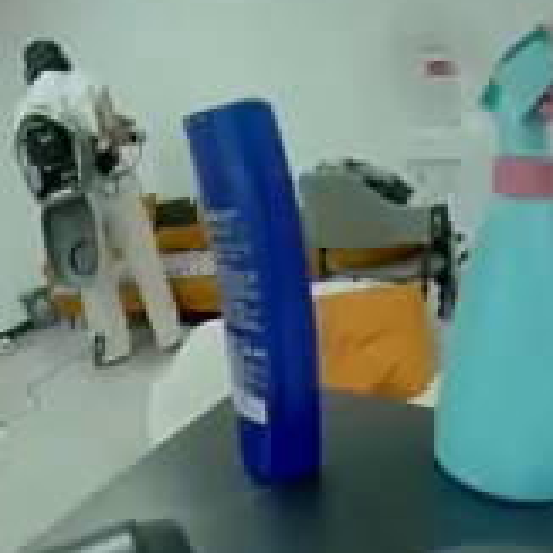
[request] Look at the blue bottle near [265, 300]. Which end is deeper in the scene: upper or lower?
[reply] lower
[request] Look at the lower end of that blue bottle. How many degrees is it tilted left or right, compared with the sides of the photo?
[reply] 10° right
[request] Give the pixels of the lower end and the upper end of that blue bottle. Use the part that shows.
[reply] [287, 484] and [220, 104]
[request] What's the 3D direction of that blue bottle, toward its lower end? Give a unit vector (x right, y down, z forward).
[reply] x=0.16, y=0.97, z=0.21
